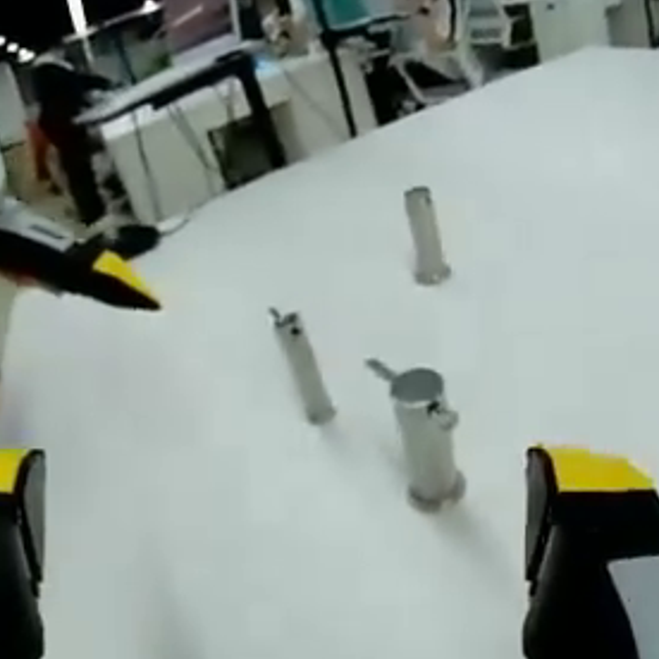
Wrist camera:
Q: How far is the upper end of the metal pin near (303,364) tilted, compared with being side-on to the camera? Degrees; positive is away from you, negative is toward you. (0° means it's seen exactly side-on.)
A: -36
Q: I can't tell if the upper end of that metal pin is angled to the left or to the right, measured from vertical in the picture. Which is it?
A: Left.
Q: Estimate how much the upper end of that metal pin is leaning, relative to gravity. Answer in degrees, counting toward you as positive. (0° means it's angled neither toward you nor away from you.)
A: -1
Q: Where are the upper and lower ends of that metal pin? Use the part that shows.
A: (281,305) and (324,423)
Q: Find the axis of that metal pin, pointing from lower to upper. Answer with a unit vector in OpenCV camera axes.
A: [-0.26, -0.80, -0.54]
